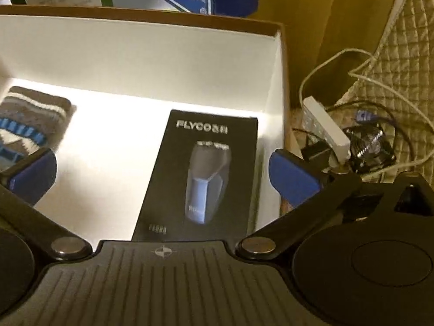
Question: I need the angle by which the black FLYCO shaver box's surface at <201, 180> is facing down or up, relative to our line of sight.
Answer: 25° up.

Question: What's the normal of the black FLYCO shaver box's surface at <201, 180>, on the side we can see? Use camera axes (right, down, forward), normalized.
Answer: (0.03, -0.47, -0.88)

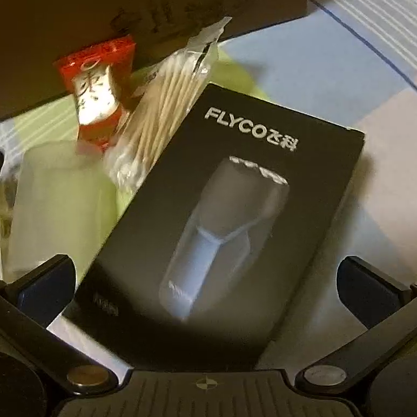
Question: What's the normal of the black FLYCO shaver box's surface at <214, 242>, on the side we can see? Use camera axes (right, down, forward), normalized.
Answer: (-0.18, -0.33, -0.93)

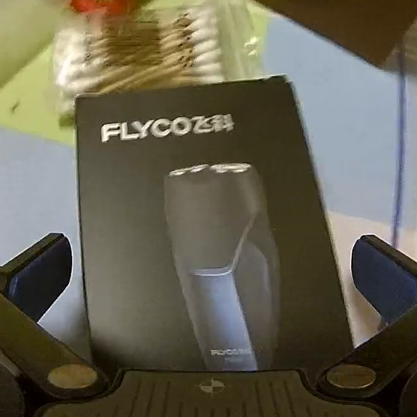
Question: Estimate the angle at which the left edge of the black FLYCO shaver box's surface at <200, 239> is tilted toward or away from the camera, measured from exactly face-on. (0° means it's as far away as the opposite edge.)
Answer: 4° toward the camera.

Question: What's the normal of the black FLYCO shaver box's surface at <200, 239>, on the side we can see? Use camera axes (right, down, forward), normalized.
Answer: (0.08, -0.30, -0.95)

